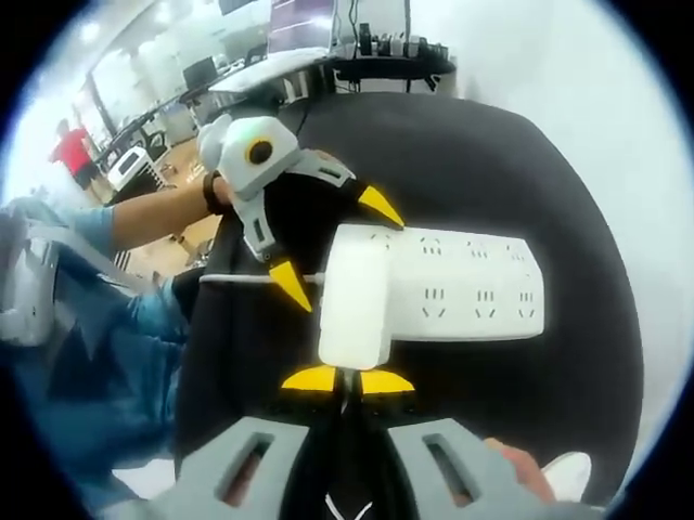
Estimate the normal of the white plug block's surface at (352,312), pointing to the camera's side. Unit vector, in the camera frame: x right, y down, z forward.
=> (-0.22, -0.36, -0.91)
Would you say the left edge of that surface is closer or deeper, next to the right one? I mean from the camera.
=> deeper
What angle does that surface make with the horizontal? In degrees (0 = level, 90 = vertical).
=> 11°
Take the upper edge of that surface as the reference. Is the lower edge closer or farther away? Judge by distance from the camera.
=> closer
